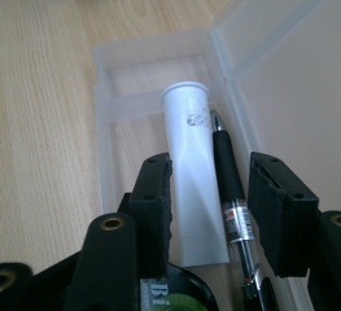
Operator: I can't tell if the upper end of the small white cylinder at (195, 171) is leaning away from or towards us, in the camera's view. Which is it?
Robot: Away from us
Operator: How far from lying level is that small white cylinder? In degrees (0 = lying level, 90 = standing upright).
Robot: 9°
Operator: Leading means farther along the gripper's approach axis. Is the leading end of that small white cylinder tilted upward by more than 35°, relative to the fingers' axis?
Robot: Yep
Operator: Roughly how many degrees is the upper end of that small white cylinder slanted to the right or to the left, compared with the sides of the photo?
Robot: 7° to the left
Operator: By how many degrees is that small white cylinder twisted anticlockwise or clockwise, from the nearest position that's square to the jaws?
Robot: 8° anticlockwise
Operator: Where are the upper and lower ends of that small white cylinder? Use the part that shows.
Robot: (184, 82) and (207, 264)
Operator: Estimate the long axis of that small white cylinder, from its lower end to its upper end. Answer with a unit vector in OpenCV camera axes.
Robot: x=-0.09, y=-0.95, z=0.29
